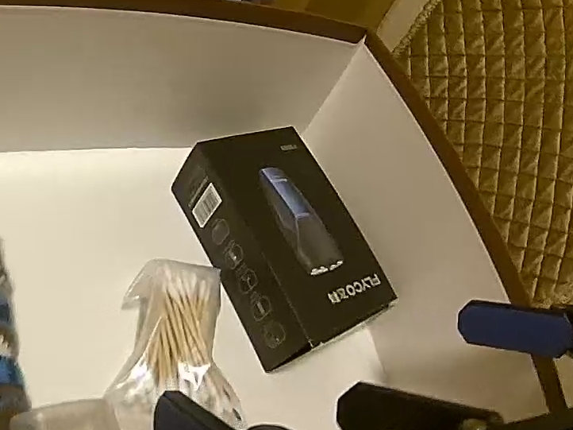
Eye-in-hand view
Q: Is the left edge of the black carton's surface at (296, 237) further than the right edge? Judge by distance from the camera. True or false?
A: false
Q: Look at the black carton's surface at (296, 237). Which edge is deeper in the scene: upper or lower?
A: the upper edge
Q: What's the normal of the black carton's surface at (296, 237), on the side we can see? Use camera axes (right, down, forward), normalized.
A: x=0.47, y=-0.55, z=-0.69
